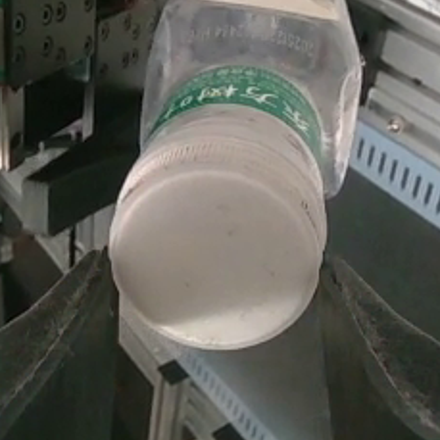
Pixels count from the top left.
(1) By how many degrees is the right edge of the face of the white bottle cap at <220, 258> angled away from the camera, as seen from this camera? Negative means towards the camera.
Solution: -7
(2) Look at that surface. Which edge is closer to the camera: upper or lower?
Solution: Upper
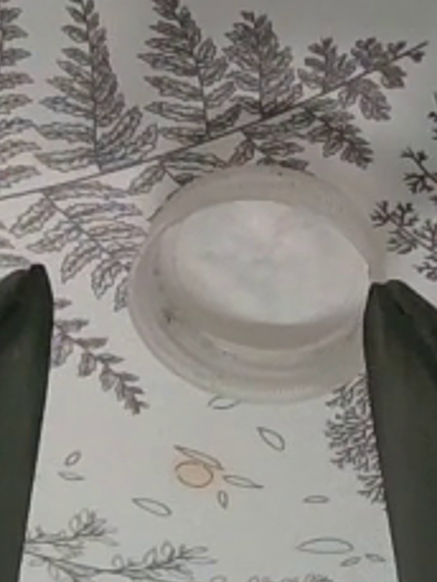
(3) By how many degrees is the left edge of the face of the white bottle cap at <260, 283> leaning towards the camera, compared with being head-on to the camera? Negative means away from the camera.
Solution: -8
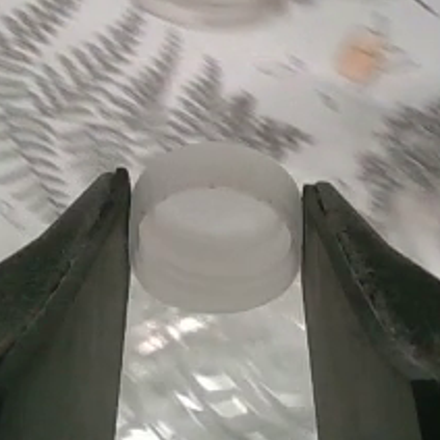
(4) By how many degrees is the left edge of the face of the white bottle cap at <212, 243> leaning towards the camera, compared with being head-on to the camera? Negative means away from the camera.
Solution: -5
